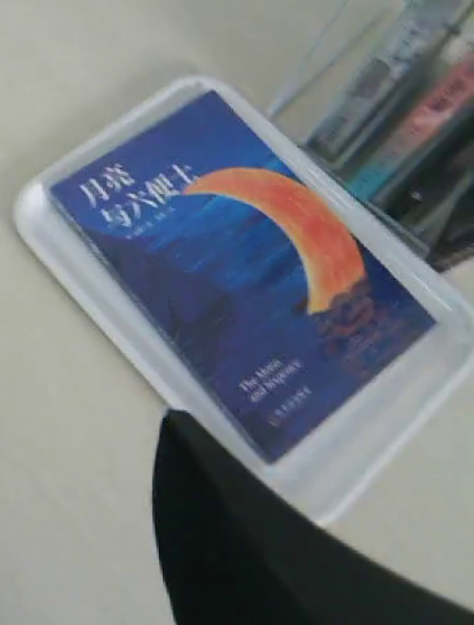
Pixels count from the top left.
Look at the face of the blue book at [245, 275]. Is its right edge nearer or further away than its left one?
Further away.

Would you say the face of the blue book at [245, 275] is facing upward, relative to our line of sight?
Yes.

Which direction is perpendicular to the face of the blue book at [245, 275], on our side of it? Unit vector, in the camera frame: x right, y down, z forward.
(0.31, -0.36, -0.88)

